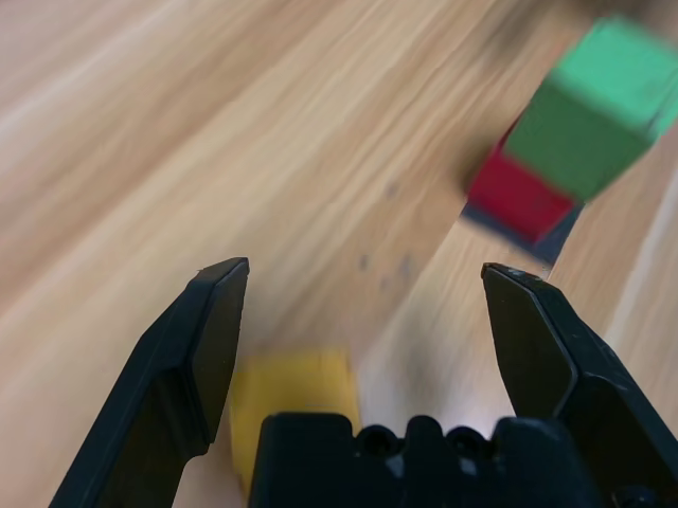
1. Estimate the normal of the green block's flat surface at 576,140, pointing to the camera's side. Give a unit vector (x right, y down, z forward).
[-0.63, 0.67, -0.40]
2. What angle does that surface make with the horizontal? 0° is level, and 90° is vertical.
87 deg
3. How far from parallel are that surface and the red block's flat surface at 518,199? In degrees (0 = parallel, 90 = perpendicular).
2 deg
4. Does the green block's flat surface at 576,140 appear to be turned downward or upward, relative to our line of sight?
down
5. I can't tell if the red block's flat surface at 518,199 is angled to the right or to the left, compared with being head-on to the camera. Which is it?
left
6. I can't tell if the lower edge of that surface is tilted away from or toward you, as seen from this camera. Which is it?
away
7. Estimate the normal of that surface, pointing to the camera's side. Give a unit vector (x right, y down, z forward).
[-0.61, 0.69, -0.39]
